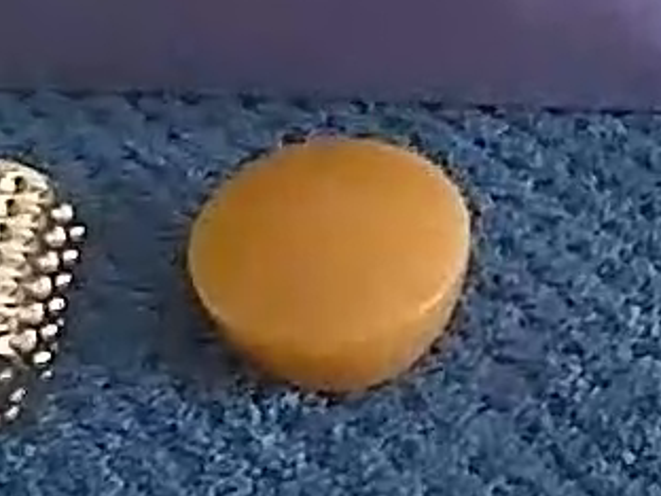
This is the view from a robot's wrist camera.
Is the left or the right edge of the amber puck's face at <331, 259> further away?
the left edge
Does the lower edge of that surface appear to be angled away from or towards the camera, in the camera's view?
towards the camera
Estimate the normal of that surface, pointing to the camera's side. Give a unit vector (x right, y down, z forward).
[-0.14, -0.63, -0.76]
